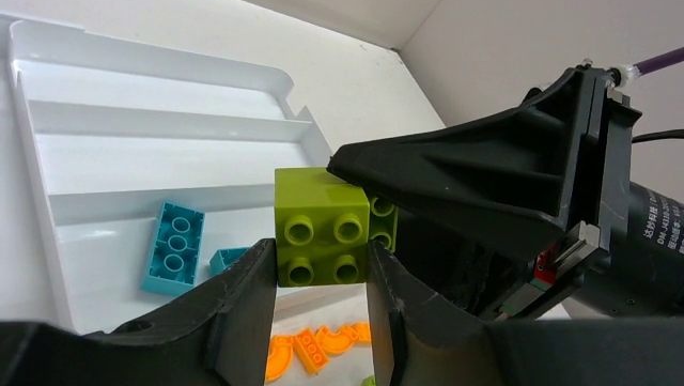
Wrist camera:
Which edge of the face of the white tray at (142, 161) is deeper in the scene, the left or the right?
right
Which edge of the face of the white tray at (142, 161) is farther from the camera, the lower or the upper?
upper
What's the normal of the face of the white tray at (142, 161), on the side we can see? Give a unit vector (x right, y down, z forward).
(0.55, -0.58, -0.60)
